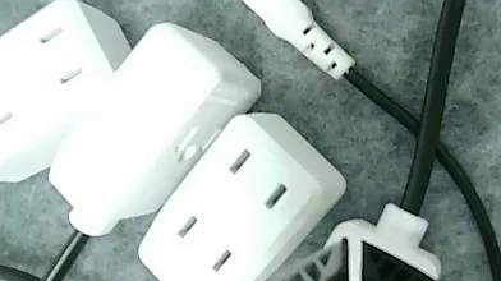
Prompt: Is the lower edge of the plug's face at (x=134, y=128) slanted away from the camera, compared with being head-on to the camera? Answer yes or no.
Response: Yes.

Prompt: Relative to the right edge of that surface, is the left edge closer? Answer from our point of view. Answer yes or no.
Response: No.

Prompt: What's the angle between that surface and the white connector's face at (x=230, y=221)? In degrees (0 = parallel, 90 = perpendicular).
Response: 11°.

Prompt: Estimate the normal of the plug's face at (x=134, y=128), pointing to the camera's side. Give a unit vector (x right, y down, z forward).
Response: [-0.30, 0.20, -0.93]

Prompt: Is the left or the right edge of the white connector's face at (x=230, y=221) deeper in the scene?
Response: Left.

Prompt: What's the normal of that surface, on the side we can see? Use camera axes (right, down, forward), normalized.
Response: [-0.41, 0.03, -0.91]

